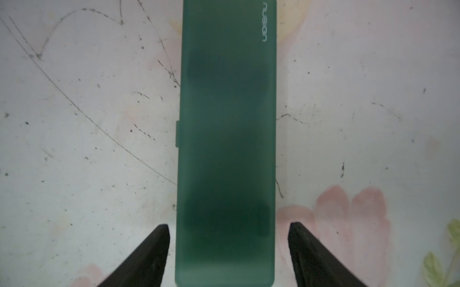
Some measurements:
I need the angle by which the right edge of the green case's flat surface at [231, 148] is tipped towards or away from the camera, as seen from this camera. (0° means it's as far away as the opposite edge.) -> 4 degrees away from the camera
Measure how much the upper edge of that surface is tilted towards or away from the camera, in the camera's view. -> 0 degrees
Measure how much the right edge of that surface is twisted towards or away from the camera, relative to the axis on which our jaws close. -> 2 degrees away from the camera
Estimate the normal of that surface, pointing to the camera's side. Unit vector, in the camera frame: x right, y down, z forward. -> [0.05, -0.02, -1.00]
